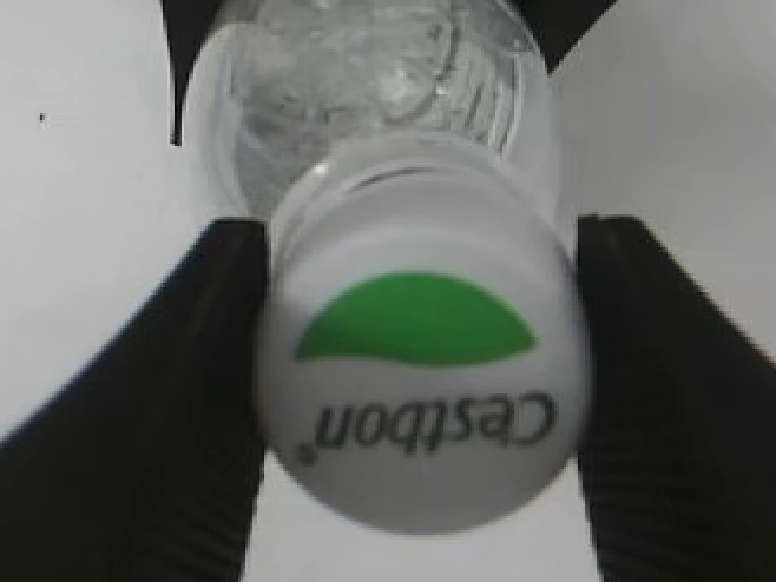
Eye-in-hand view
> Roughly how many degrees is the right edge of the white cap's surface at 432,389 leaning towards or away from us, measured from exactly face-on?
0°
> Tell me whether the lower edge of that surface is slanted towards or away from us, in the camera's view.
away from us
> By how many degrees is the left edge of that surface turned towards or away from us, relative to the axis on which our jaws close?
1° away from us
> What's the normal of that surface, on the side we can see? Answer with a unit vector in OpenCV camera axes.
(-0.03, 0.42, -0.91)
